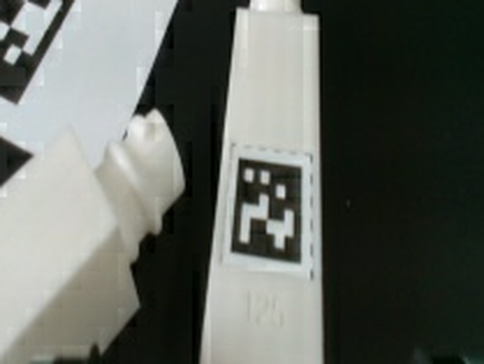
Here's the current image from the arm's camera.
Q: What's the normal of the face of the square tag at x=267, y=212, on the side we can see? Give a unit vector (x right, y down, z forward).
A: x=0.01, y=-0.63, z=-0.78
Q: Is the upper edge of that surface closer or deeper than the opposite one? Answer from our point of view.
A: deeper
